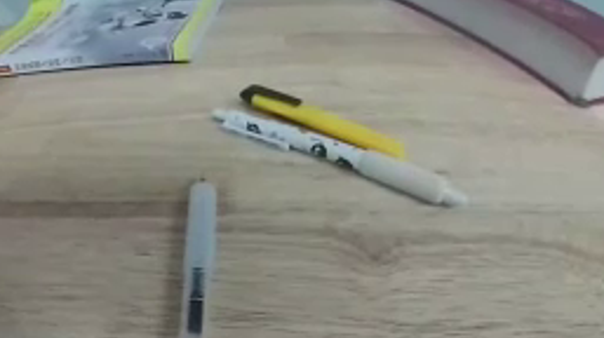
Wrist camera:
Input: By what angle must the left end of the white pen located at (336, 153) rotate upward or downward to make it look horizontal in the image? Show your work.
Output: Ends: left (214, 114); right (466, 201)
Result: Turn it 19° down
